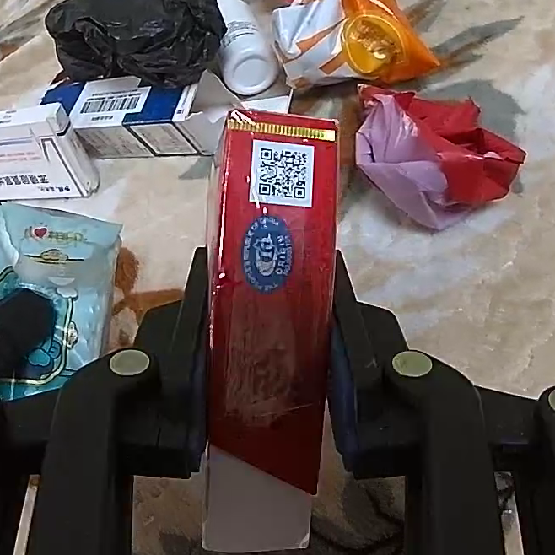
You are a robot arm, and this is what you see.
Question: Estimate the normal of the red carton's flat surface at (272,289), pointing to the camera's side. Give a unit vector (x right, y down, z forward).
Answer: (0.16, 0.09, -0.98)

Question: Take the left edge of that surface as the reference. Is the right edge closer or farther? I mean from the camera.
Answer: farther

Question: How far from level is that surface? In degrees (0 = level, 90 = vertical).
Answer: 41°

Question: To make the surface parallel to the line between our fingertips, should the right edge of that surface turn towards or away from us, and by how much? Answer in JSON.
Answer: {"turn": "towards", "degrees": 7}

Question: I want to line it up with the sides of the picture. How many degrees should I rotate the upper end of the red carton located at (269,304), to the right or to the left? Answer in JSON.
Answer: {"turn": "left", "degrees": 2}

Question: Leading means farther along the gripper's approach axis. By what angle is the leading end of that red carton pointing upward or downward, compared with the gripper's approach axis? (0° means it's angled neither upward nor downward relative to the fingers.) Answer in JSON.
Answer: {"direction": "up", "degrees": 64}

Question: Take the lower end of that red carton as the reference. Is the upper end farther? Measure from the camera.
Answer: nope

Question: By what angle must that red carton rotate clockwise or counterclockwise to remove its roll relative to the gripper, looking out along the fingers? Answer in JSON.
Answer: {"turn": "CCW", "degrees": 1}

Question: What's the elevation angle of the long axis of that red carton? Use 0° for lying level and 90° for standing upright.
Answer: 29°

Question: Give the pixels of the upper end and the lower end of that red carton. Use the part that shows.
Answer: (273,110) and (263,496)

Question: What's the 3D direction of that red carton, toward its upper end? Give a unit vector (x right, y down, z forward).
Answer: (0.02, -1.00, -0.09)

